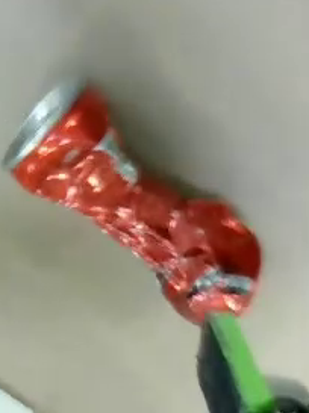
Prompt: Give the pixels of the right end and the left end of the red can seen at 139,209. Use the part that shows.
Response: 251,302 and 25,117

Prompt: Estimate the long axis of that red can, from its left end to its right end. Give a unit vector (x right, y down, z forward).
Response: [0.70, 0.58, 0.42]

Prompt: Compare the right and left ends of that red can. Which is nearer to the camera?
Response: Left.

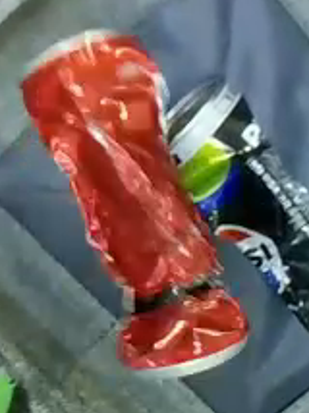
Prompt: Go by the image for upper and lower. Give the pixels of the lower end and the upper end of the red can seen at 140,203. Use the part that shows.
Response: 203,370 and 77,35

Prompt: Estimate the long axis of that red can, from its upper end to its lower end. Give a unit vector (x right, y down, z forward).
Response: [0.35, 0.94, 0.01]

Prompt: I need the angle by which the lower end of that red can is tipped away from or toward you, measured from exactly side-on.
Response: 0°.

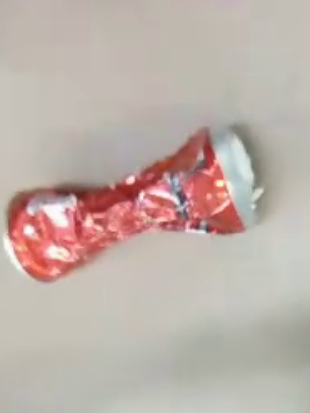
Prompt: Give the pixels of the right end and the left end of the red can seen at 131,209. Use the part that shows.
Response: 258,176 and 5,247

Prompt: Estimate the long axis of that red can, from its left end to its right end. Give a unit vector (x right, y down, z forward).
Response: [0.87, -0.23, -0.44]

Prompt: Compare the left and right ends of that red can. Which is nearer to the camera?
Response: Right.

